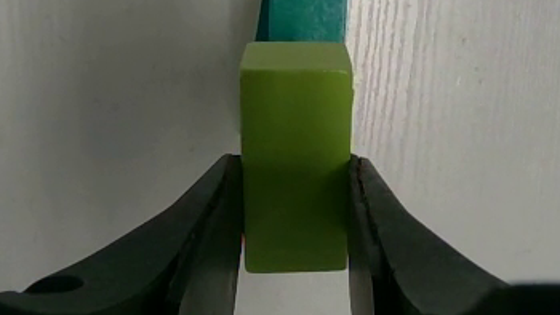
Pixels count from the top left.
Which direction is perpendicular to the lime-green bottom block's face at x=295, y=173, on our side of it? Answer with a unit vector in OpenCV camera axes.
(0.02, 0.39, -0.92)
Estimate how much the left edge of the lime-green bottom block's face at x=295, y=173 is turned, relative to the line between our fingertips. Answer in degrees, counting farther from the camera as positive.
-5
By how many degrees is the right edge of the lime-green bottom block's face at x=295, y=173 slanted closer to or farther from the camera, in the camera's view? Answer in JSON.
{"direction": "farther", "degrees": 3}
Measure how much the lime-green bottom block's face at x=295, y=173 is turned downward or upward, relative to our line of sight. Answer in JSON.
{"direction": "down", "degrees": 25}
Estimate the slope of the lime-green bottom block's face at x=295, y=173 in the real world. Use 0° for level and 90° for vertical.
6°
